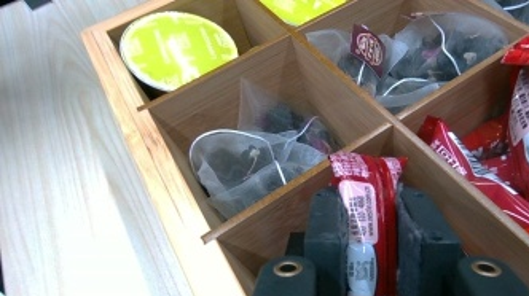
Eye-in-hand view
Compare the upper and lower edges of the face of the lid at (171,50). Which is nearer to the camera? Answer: the lower edge
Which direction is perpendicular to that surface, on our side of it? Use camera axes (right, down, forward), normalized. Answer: [0.09, -0.53, -0.84]
